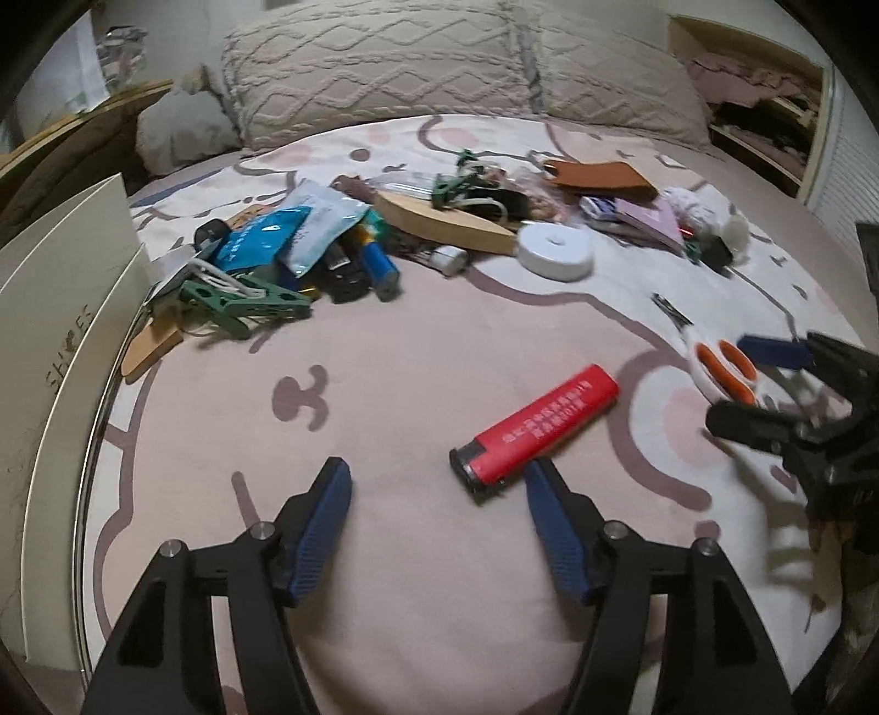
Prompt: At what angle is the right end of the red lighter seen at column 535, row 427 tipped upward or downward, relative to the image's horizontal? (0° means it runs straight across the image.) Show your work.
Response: Ends: right column 610, row 374; left column 458, row 477
Result: Up by 34°

